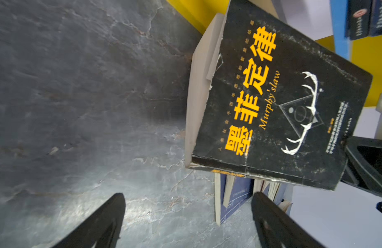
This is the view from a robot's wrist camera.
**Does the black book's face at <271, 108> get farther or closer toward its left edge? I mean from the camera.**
Closer

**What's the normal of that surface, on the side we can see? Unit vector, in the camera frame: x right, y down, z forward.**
[0.32, 0.09, -0.94]

